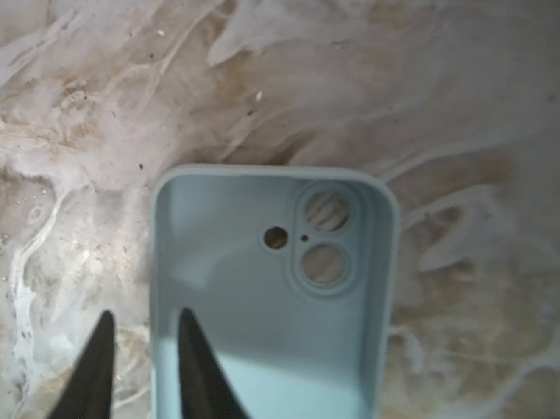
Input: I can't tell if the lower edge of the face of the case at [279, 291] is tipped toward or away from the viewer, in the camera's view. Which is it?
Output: away
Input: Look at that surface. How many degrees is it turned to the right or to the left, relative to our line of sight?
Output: 13 degrees right
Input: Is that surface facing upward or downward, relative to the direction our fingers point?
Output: up
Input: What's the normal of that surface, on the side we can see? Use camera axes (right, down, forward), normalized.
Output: (0.22, 0.25, -0.94)
